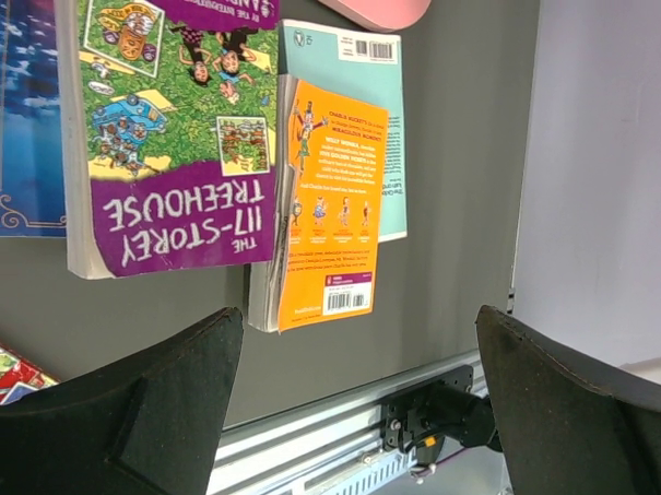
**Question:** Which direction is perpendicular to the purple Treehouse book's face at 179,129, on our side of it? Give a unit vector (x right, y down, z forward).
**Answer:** (0.73, 0.10, -0.68)

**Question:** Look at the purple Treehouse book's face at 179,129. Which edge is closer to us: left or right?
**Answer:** left

